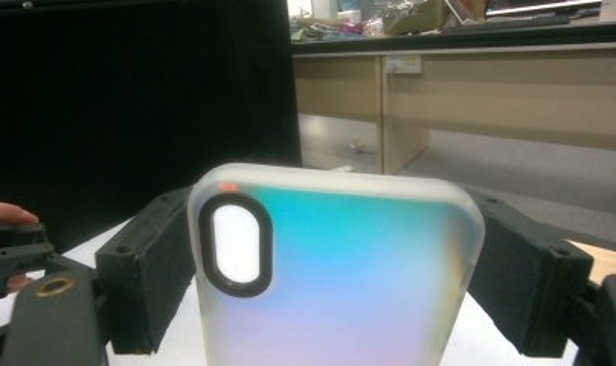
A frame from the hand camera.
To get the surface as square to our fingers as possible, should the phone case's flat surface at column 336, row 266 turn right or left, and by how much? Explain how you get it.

Normal (right, down, forward): x=-0.02, y=0.37, z=-0.93
Fingers: x=-0.05, y=-0.31, z=0.95
Result: Turn it right by 4°.

